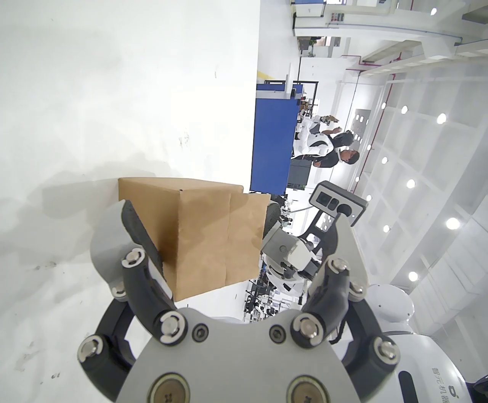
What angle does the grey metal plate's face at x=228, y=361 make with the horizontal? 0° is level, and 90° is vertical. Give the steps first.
Normal (right, down, forward): x=0.01, y=-0.88, z=-0.47
Up: x=0.96, y=0.16, z=-0.22
Result: 88°
